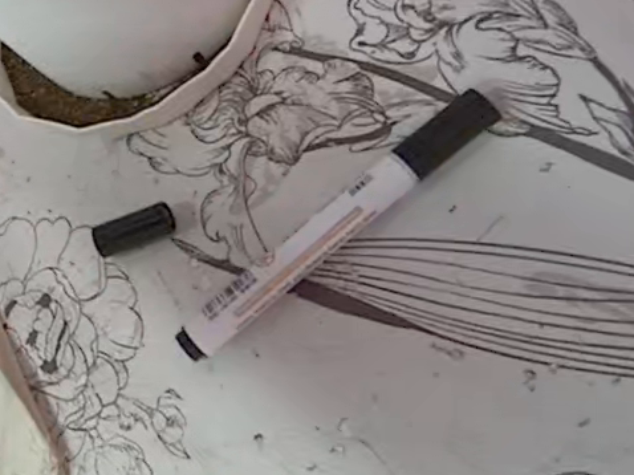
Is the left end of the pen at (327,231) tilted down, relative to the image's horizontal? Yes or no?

yes

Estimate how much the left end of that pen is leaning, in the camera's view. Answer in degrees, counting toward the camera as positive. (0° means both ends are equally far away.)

2

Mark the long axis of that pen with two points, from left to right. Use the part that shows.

(182,349) and (487,99)

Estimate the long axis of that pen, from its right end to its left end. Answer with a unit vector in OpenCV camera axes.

x=-0.76, y=0.65, z=-0.03

